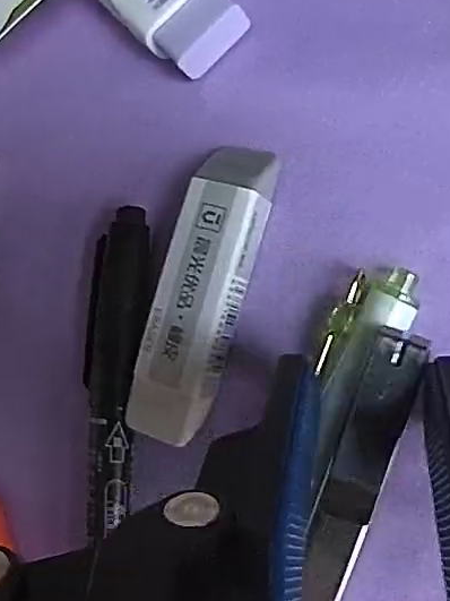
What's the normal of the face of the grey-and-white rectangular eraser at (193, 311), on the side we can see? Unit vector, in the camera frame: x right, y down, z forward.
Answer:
(-0.42, -0.13, -0.90)
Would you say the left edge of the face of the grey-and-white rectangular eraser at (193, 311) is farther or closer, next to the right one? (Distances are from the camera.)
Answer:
Farther.
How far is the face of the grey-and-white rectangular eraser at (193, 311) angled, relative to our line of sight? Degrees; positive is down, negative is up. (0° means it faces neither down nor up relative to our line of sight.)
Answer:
-7
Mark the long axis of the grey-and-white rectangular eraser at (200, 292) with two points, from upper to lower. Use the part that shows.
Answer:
(249, 145) and (154, 441)
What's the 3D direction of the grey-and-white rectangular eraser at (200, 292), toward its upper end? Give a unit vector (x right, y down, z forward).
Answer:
(0.31, -0.95, 0.01)
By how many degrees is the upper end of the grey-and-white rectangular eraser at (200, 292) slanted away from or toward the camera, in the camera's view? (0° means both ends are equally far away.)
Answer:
Away from the camera by 1°.
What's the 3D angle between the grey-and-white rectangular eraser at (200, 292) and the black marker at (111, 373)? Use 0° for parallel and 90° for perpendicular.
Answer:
16°.
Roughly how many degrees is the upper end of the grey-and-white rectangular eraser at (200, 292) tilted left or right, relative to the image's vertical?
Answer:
Right by 18°.
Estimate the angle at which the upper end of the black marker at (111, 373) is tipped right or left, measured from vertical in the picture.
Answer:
Right by 3°.
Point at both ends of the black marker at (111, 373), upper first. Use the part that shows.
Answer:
(125, 204) and (108, 542)
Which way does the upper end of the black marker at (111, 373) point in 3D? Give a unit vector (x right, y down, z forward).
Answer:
(0.06, -0.99, 0.14)
